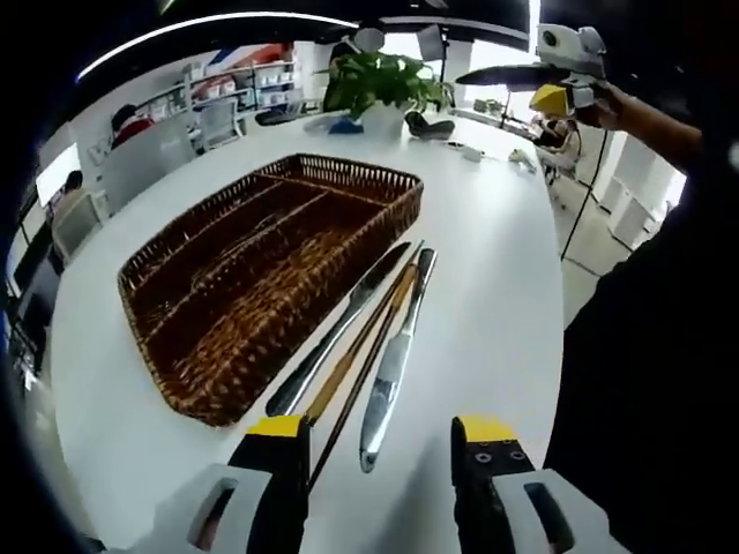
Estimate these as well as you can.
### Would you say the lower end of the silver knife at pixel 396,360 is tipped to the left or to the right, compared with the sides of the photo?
Left

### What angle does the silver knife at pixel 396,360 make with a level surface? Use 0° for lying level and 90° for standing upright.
1 degree

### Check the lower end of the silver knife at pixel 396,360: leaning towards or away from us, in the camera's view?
Towards

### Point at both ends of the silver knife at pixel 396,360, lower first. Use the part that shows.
357,470 and 430,249

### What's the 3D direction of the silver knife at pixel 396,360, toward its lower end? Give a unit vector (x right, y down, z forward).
x=-0.34, y=0.66, z=-0.67

